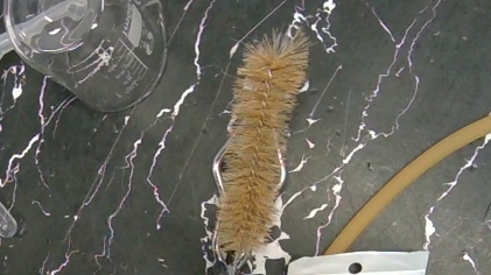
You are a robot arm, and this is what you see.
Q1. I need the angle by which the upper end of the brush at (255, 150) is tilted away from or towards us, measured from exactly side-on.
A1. 1° towards

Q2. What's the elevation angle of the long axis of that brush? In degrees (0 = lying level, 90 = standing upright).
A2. 9°

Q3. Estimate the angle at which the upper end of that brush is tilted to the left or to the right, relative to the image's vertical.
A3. 10° right

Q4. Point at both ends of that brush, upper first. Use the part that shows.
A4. (276, 30) and (237, 258)

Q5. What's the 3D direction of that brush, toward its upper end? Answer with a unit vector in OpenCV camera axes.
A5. [0.14, -0.99, 0.00]

